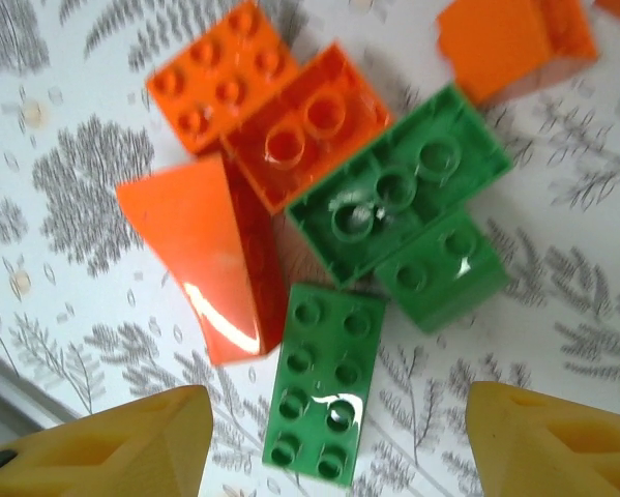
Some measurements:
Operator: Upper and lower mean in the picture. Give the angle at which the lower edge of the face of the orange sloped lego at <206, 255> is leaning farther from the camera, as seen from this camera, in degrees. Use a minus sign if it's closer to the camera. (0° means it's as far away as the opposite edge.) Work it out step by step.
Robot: Normal (right, down, forward): [-0.24, 0.04, -0.97]
Result: 4
